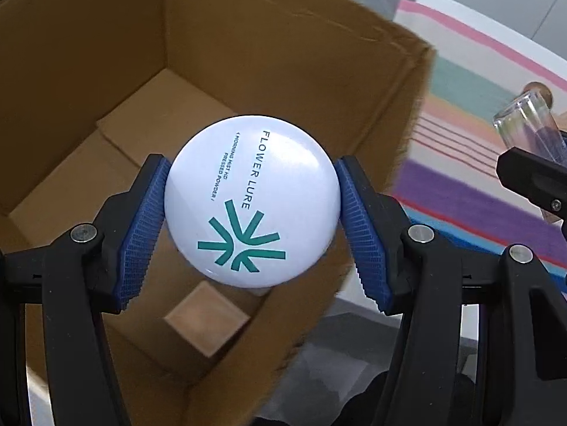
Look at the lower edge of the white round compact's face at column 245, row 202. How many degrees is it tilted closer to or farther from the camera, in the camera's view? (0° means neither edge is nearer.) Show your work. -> Normal (right, down, forward): (0.07, -0.02, -1.00)
Result: Closer to the camera by 3 degrees
